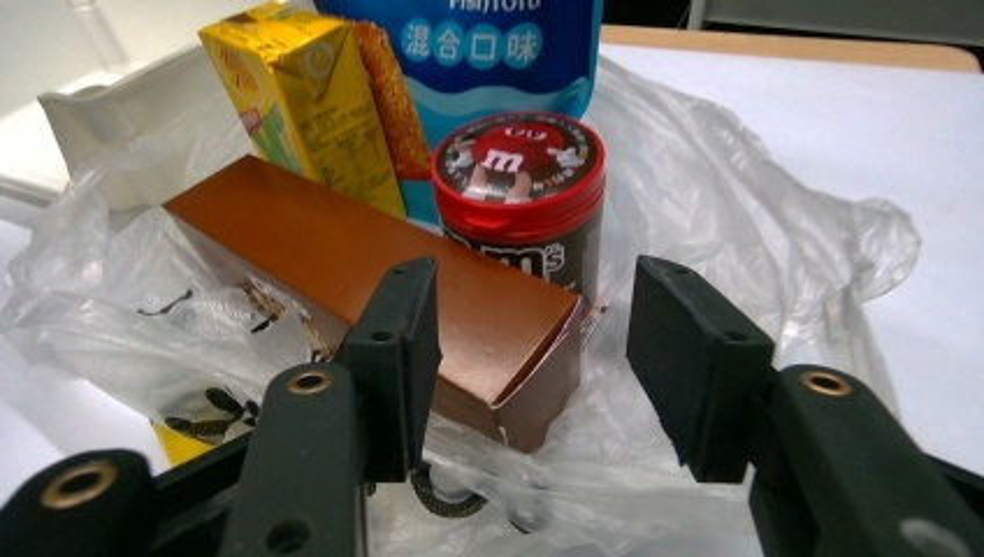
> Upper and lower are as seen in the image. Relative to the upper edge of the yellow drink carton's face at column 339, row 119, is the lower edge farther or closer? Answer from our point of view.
farther
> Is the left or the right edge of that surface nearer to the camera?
left
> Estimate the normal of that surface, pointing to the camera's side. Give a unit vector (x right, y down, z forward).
[0.71, 0.44, -0.55]
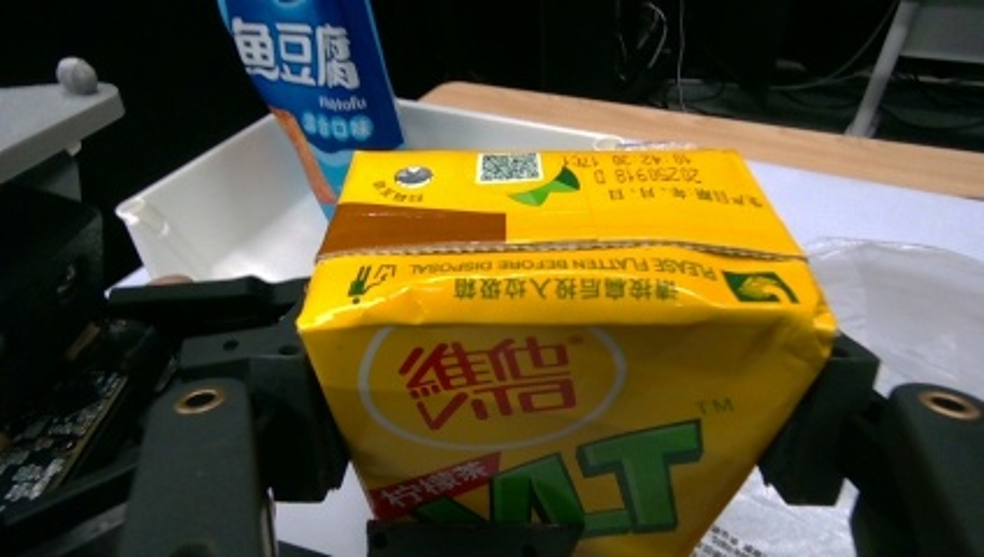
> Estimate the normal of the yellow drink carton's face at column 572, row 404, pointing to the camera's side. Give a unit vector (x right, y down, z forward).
[-0.04, 0.59, -0.81]
